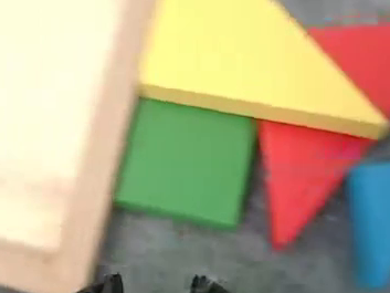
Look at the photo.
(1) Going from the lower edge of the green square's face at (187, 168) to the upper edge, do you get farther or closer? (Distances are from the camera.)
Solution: farther
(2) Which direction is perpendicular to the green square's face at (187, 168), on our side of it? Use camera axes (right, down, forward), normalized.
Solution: [0.04, -0.47, -0.88]
